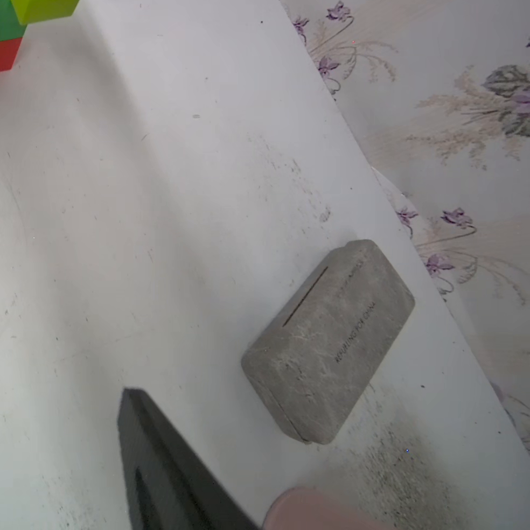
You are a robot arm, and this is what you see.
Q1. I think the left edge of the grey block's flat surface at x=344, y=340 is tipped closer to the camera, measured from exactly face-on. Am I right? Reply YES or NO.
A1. YES

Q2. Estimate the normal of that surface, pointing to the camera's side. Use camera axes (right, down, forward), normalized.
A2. x=0.76, y=-0.11, z=-0.64

